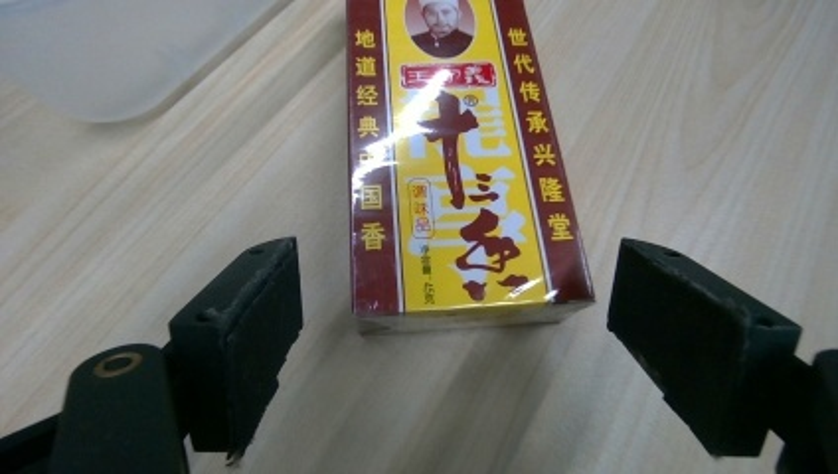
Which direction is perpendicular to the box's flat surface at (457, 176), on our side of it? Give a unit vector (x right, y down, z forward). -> x=0.05, y=-0.37, z=-0.93
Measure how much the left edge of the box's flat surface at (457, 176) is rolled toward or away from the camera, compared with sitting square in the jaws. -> toward the camera by 3 degrees
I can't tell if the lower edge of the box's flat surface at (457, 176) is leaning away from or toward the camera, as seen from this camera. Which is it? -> toward the camera
